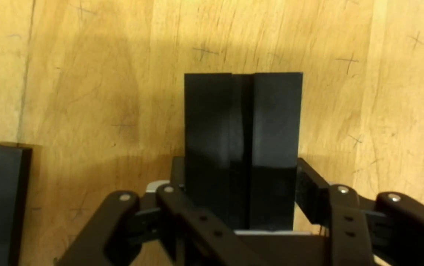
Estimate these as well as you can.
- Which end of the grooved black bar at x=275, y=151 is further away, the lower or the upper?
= lower
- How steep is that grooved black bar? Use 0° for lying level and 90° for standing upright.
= 6°
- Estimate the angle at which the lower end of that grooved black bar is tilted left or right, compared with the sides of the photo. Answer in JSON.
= {"direction": "left", "degrees": 4}
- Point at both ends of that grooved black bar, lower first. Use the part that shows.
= x=269, y=231 and x=280, y=73
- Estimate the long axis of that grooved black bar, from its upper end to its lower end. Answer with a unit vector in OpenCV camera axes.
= [-0.04, 0.99, 0.12]
